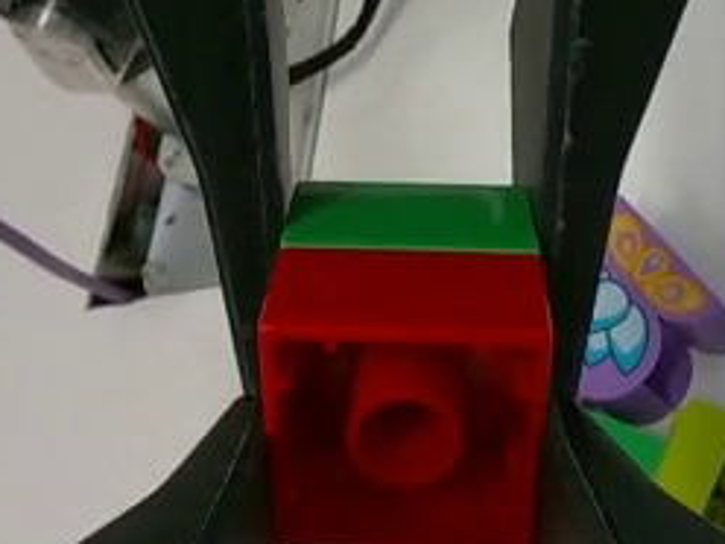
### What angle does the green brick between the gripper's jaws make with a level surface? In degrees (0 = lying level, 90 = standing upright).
32°.

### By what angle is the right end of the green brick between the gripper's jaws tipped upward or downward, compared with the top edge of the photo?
Down by 3°.

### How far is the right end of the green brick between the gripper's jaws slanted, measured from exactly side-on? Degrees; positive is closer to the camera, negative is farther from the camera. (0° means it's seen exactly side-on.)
1

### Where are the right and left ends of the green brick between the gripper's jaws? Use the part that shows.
(537, 223) and (285, 212)

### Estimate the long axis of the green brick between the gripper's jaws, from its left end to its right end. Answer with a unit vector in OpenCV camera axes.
[1.00, 0.05, -0.05]

